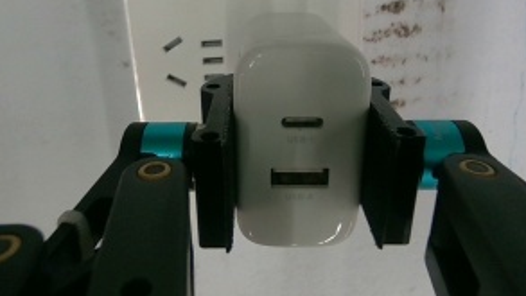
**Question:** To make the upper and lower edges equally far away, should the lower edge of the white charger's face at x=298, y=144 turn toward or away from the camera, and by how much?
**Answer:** Turn it 25° toward the camera

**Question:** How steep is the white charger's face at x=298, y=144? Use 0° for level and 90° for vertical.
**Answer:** 1°

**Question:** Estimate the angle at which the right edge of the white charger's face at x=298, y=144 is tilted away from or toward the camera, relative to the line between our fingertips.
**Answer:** 0°

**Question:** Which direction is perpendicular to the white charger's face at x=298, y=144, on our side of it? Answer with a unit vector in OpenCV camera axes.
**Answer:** x=0.04, y=0.42, z=-0.91

